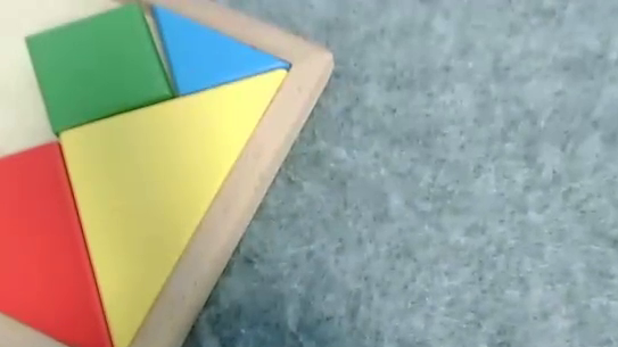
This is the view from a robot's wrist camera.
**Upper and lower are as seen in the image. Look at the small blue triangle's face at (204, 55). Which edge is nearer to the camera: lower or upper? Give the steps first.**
Normal (right, down, forward): (-0.07, -0.45, -0.89)
Result: lower

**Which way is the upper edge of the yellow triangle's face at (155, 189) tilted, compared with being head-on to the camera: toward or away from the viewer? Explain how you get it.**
Normal (right, down, forward): (-0.07, -0.42, -0.91)
Result: away

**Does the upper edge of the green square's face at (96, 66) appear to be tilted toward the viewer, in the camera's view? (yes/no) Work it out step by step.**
Normal (right, down, forward): (-0.09, -0.43, -0.90)
Result: no

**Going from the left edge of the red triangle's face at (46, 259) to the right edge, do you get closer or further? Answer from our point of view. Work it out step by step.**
Normal (right, down, forward): (-0.08, -0.42, -0.90)
Result: closer

